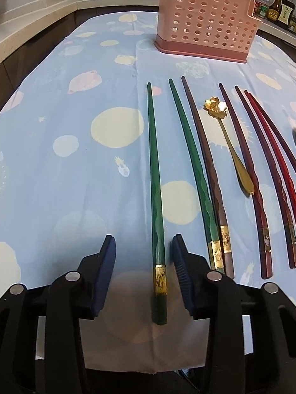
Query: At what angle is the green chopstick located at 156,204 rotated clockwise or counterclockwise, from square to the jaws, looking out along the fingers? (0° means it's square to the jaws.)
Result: 1° counterclockwise
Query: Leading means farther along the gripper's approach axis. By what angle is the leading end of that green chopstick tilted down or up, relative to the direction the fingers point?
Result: 46° up
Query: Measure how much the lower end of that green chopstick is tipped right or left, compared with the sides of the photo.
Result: 3° right
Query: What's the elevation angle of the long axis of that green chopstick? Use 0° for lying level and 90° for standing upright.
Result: 1°
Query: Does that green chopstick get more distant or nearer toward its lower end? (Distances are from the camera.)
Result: nearer
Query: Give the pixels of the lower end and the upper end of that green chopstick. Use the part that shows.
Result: 160,325 and 149,82
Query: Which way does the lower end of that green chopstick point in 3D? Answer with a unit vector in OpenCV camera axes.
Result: [0.03, 0.90, -0.43]
